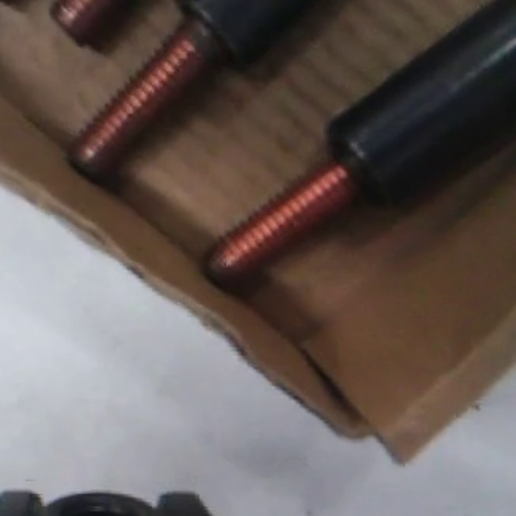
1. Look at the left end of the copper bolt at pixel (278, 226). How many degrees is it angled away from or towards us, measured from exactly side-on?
5° away.
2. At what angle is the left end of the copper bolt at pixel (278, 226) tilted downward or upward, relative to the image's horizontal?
35° down.
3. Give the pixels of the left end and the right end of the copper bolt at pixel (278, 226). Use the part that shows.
(209, 275) and (352, 174)
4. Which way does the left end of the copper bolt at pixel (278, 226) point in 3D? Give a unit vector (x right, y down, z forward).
[-0.81, 0.57, 0.13]
